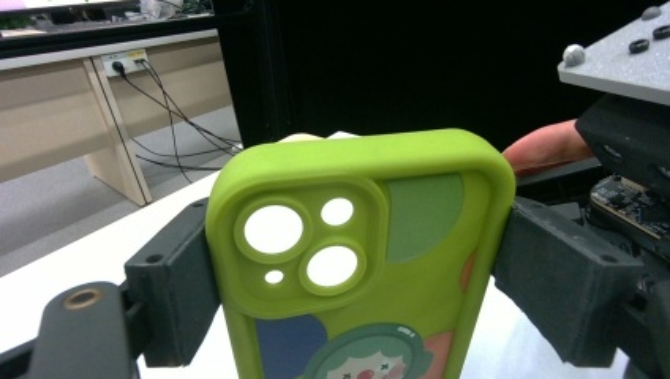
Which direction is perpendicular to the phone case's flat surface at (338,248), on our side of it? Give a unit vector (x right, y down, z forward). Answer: [0.18, 0.40, -0.90]
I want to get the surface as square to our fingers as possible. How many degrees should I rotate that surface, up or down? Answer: turn it up by 6 deg
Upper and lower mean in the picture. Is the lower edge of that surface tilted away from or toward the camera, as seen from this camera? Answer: away
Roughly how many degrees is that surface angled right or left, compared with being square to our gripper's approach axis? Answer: right by 10 deg
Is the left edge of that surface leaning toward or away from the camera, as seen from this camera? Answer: toward
